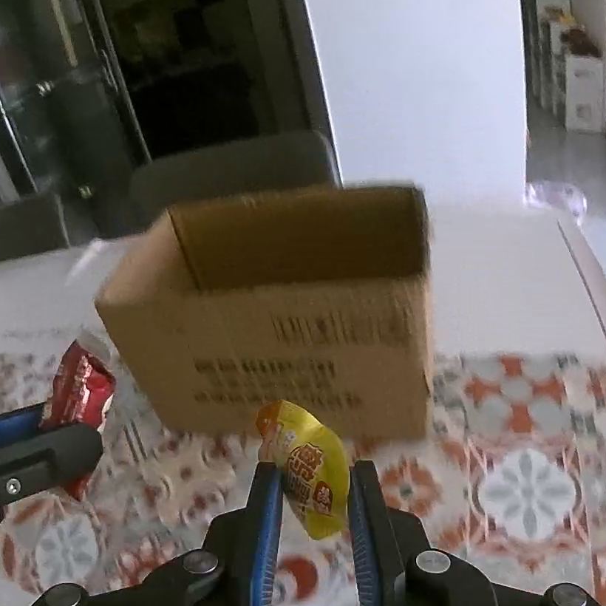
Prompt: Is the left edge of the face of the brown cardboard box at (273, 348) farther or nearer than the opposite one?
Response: Farther.

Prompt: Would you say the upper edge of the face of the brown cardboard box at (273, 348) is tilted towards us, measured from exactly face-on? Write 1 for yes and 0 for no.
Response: 1

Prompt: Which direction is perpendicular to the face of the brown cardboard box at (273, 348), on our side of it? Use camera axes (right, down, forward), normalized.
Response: x=-0.19, y=0.62, z=-0.76

